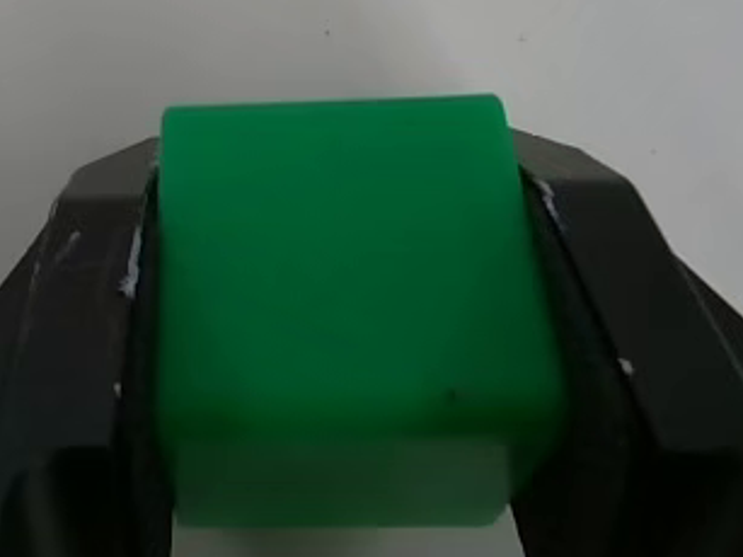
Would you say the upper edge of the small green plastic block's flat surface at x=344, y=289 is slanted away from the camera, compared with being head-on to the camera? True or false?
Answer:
True
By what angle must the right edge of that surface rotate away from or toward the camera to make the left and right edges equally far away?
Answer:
Turn it toward the camera by 2 degrees
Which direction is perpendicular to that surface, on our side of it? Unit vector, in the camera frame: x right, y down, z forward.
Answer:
[0.06, -0.38, -0.92]
